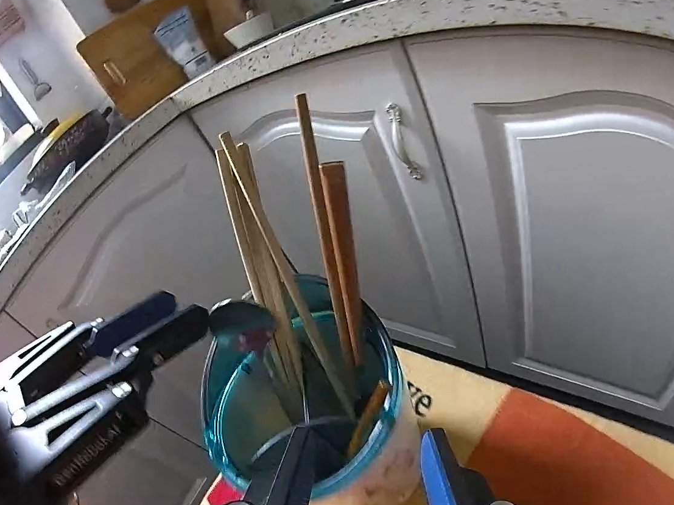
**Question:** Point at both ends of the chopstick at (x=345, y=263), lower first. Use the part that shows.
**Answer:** (x=360, y=364) and (x=331, y=162)

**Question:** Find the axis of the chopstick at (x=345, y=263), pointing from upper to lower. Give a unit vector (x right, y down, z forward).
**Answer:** x=0.14, y=0.89, z=0.43

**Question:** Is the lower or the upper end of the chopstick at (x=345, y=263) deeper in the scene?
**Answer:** Lower.

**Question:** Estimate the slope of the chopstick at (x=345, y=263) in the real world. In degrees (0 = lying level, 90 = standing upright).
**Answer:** 69°.

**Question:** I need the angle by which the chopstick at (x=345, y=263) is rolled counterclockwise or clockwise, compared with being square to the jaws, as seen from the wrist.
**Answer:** Counterclockwise by 7°.

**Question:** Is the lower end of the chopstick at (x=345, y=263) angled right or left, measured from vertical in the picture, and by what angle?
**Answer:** Right by 8°.

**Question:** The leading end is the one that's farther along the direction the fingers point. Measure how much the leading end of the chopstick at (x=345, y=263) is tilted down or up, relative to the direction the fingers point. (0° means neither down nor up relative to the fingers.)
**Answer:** Down by 65°.

